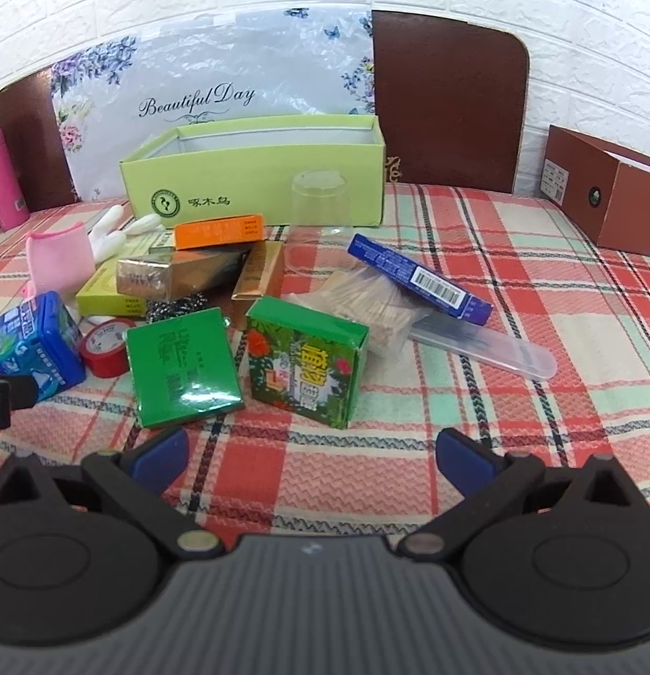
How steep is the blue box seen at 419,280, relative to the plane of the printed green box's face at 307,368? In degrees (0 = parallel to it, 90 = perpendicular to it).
26 degrees
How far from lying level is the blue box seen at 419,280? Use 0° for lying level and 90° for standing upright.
1 degree
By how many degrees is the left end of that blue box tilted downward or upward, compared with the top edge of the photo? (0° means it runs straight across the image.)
31 degrees upward
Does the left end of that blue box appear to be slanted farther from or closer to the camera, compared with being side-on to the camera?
farther from the camera
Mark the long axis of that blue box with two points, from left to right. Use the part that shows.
351,241 and 486,321
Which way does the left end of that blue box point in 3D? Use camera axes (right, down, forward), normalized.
(-0.65, -0.52, 0.56)
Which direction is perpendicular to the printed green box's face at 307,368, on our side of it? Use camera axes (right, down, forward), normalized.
(-0.38, 0.49, -0.78)
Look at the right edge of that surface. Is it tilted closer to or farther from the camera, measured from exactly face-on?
closer to the camera
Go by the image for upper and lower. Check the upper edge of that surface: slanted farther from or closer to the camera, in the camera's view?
closer to the camera
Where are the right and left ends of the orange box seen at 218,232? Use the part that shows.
263,227 and 174,238
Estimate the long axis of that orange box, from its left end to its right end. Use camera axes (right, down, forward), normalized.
(0.99, -0.10, 0.08)
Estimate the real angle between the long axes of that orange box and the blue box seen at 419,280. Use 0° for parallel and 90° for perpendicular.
57 degrees
